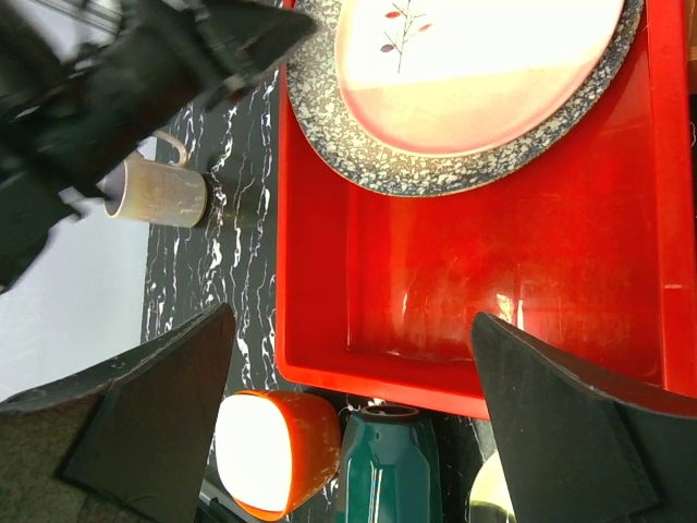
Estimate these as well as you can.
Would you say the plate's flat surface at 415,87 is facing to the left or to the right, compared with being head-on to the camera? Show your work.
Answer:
Normal (right, down, forward): x=-0.49, y=-0.11, z=-0.86
Result: left
